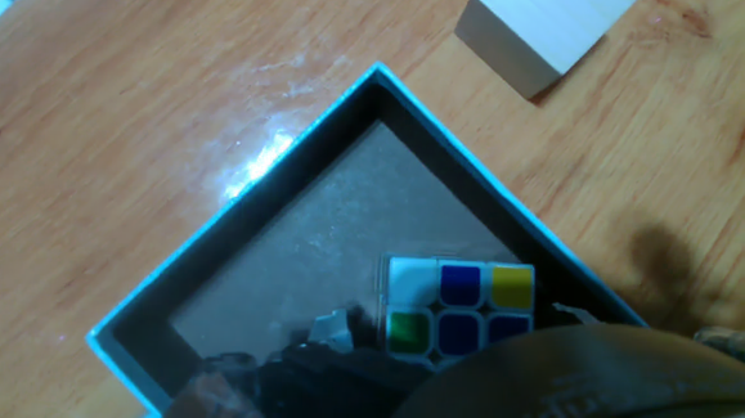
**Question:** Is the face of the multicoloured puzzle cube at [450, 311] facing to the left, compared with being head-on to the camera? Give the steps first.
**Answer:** Normal (right, down, forward): (0.09, -0.01, -1.00)
Result: no

